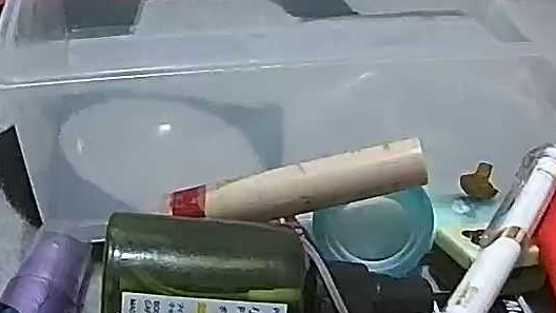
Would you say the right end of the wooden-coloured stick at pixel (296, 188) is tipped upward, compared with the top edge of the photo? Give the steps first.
Ends: right (425, 161); left (166, 214)
Result: Yes
